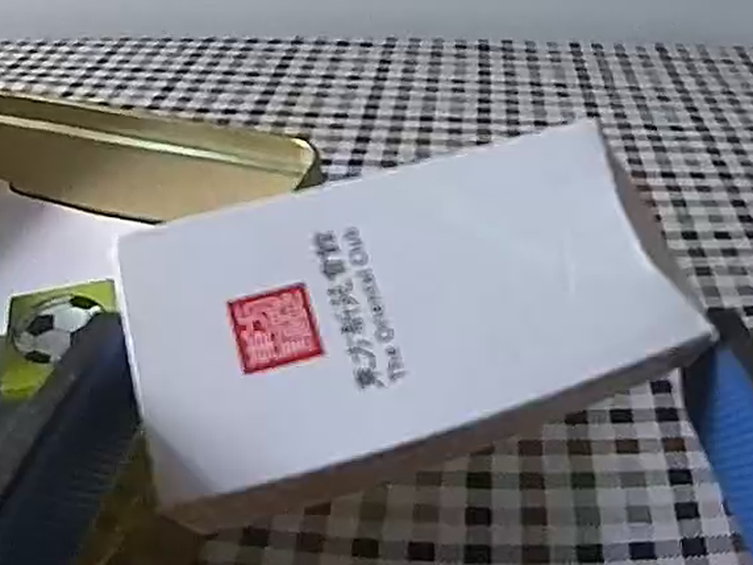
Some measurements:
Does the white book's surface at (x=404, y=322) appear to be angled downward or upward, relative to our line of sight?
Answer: up
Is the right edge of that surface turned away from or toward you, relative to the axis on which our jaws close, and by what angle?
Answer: 1° toward
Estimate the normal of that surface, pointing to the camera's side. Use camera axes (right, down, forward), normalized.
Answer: (-0.04, -0.41, -0.91)
